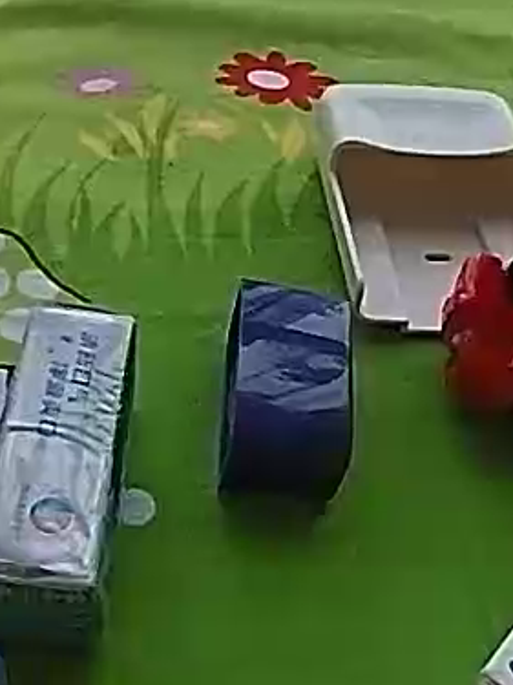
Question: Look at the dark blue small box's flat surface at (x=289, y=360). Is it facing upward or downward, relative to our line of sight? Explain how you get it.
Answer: Normal (right, down, forward): (0.18, -0.62, -0.76)
Result: Upward

